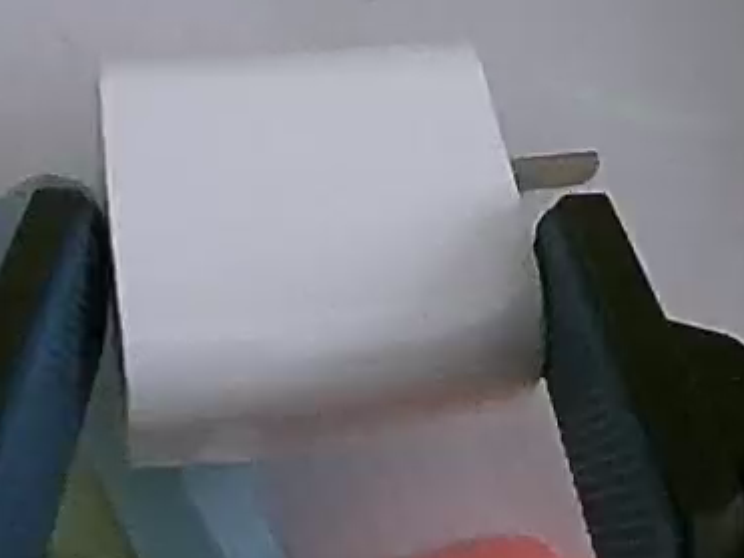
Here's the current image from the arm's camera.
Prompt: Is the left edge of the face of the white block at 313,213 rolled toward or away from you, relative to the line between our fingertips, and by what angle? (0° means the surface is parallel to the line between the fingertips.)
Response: 0°.

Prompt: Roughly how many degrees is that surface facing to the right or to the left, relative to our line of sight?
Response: 1° right.

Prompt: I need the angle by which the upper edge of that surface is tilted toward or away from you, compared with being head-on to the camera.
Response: 19° away.

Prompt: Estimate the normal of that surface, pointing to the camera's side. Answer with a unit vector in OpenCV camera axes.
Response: x=0.06, y=-0.27, z=-0.96

